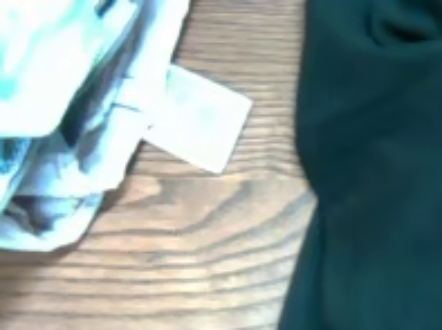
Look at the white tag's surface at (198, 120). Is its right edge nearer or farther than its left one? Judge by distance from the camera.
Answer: Nearer.
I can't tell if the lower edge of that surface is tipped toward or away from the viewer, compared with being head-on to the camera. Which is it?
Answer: Toward.
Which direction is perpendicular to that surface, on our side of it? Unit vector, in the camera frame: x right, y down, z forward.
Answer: x=-0.13, y=-0.32, z=-0.94
